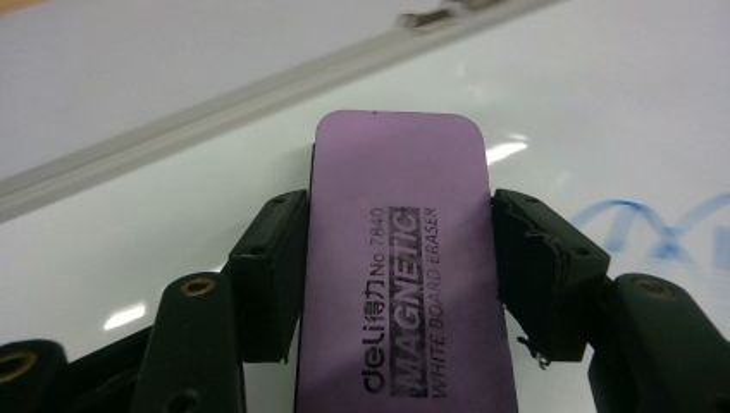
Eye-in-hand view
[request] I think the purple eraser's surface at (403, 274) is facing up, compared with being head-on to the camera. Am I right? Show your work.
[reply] Normal (right, down, forward): x=0.04, y=-0.42, z=-0.91
Result: Yes.
